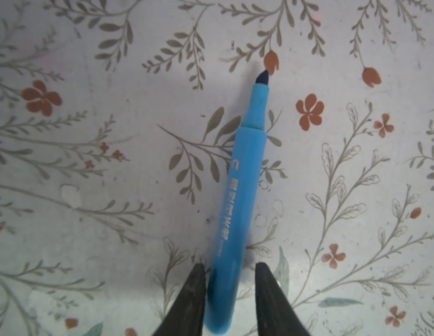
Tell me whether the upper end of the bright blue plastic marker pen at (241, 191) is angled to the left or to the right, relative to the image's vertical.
To the right.
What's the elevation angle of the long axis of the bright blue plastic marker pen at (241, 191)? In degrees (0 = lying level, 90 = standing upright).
6°.
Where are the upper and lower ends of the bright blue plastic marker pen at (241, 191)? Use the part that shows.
(263, 69) and (213, 333)
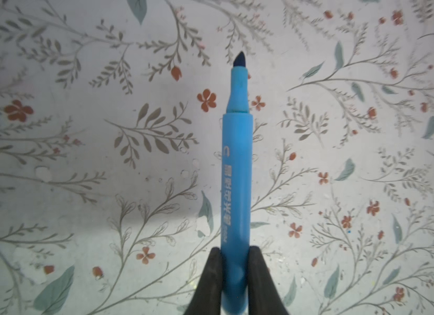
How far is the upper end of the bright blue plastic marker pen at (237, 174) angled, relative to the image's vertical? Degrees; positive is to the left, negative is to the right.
-1
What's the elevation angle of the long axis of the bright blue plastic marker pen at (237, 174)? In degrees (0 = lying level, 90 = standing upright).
3°.
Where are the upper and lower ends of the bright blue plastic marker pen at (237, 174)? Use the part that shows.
(239, 51) and (234, 314)
